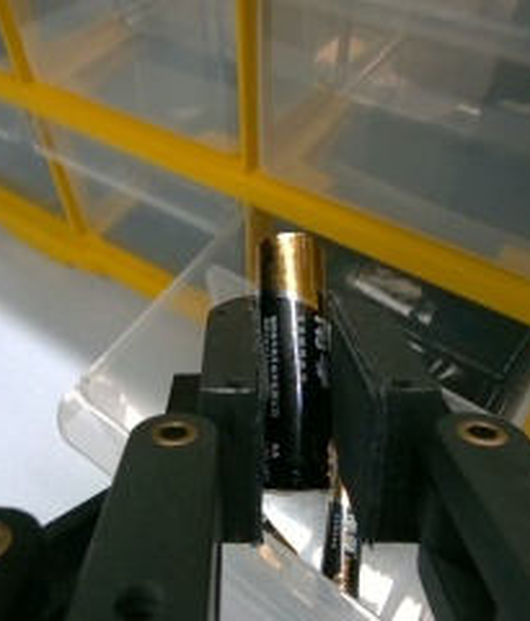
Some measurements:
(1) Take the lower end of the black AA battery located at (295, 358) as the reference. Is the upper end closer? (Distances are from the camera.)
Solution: Nope.
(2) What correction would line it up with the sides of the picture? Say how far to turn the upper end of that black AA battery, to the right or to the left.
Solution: Turn it 3° right.
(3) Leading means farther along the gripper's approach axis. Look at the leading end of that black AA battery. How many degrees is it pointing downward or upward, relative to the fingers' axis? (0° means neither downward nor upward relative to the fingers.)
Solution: 46° up.
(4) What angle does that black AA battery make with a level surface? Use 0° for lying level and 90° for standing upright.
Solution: 12°.
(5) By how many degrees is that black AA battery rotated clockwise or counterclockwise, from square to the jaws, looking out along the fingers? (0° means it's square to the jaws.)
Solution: 0°.
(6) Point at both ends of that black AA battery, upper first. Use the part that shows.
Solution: (290, 233) and (301, 488)
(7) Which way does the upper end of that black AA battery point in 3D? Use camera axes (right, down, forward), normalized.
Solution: (-0.02, -0.90, 0.43)
